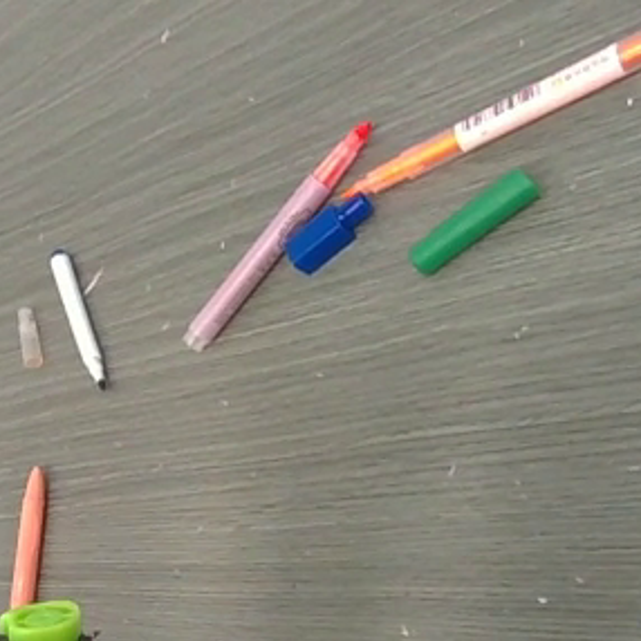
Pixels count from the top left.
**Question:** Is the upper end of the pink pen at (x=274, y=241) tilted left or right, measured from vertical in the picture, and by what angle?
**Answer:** 39 degrees right

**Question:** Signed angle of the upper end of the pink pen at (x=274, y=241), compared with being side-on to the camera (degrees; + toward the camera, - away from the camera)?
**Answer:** 7

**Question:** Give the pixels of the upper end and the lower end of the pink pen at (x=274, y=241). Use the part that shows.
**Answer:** (x=369, y=122) and (x=190, y=347)

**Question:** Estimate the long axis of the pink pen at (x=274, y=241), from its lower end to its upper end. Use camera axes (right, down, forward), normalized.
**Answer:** x=0.64, y=-0.75, z=-0.15

